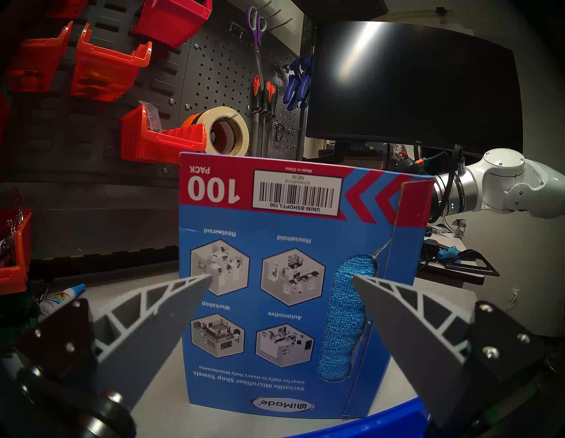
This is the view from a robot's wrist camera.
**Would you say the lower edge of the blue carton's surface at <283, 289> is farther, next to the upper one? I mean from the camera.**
Yes.

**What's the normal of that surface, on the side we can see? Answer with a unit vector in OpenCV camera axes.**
(-0.04, 0.17, -0.99)

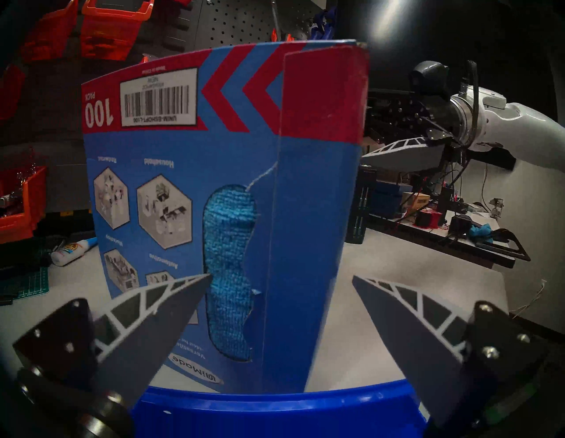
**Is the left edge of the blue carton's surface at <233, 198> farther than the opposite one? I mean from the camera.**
Yes.

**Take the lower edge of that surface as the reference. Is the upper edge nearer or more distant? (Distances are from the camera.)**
Nearer.

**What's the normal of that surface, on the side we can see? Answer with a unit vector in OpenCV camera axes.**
(-0.33, 0.27, -0.90)

